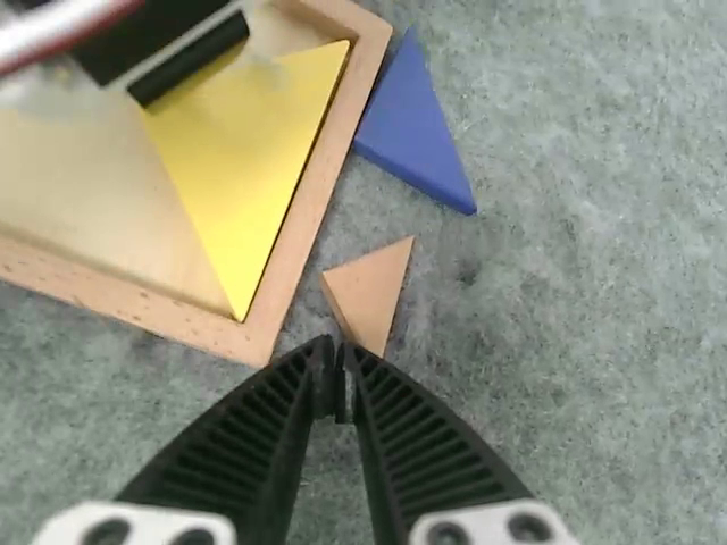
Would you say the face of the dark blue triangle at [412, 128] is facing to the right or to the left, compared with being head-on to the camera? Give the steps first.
Normal (right, down, forward): (0.29, -0.19, -0.94)
Result: to the right
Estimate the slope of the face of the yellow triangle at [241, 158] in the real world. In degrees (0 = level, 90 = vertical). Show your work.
Normal (right, down, forward): (0.31, -0.15, -0.94)
Up: (0.31, -0.19, -0.93)
Result: 3°
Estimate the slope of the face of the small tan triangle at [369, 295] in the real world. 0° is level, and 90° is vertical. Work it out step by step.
Normal (right, down, forward): (0.34, -0.18, -0.92)
Up: (0.31, -0.19, -0.93)
Result: 2°
